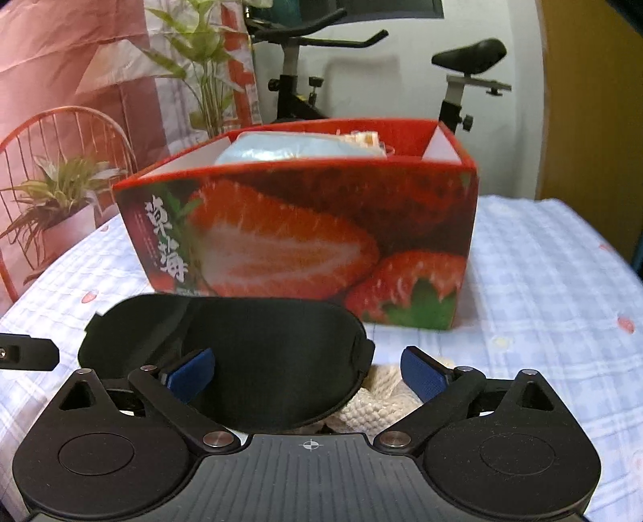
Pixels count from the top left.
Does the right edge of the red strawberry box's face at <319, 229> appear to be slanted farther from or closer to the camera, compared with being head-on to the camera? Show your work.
Normal (right, down, forward): (-0.28, 0.54, -0.79)
Result: closer
